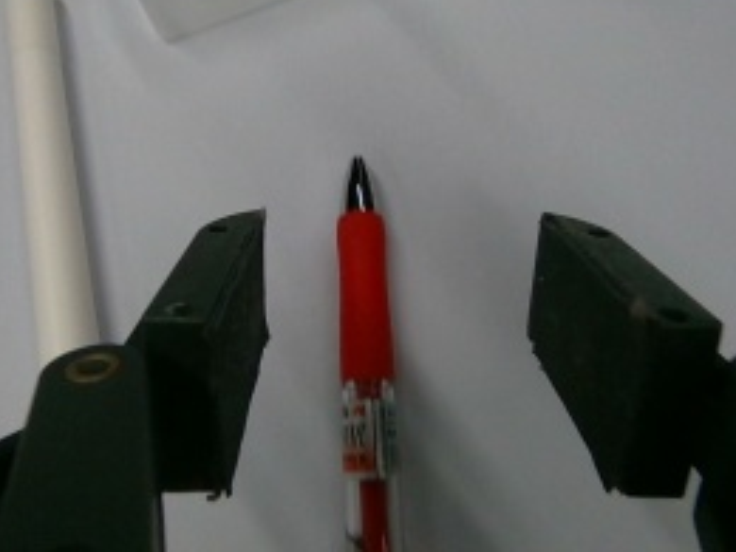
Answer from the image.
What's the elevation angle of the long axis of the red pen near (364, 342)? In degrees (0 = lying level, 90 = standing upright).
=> 1°
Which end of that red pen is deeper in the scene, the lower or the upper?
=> upper
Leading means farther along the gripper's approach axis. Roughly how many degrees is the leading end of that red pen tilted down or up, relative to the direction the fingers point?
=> 50° up
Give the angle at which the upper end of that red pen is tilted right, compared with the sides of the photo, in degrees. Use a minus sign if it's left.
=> -2
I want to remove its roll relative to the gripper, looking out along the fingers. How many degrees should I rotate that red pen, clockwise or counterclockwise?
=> turn it 2° clockwise
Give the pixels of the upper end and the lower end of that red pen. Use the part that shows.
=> (356, 157) and (373, 551)
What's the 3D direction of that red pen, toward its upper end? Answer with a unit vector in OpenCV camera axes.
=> (-0.04, -0.96, 0.28)
